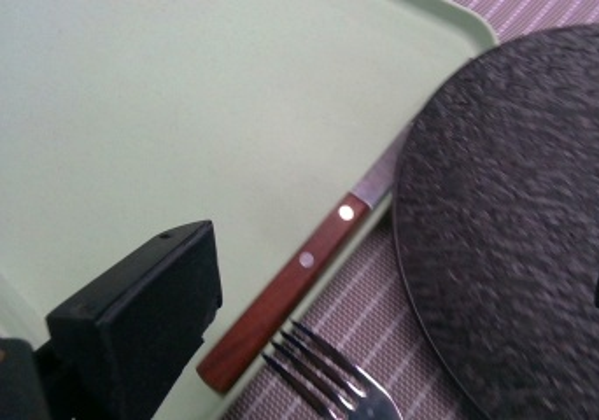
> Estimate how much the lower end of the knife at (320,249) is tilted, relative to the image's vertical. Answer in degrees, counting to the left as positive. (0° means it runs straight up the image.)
40
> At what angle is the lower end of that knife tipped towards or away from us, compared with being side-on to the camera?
12 deg towards
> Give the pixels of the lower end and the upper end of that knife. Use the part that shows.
(208,384) and (418,130)
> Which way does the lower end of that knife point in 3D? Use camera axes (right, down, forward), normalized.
(-0.64, 0.74, -0.21)
